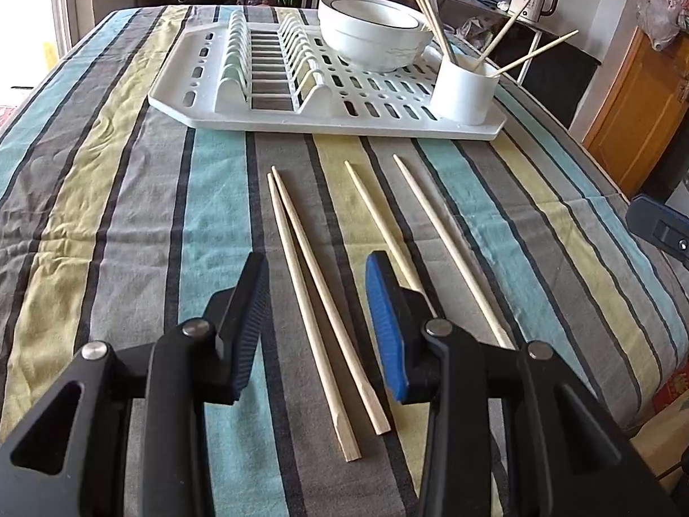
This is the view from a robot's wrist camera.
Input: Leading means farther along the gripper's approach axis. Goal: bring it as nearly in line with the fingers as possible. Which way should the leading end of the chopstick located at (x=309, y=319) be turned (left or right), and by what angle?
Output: Turn it 16 degrees right
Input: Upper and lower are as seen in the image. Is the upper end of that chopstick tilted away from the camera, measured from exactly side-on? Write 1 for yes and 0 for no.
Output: 1
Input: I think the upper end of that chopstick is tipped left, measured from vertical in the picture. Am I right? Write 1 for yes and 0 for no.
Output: 1
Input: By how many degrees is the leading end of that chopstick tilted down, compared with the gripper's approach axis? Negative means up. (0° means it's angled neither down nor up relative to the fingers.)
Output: -26
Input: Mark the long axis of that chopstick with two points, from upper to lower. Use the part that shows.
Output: (x=269, y=173) and (x=354, y=460)
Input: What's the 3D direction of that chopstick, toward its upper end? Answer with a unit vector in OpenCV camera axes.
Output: x=-0.31, y=-0.80, z=0.51
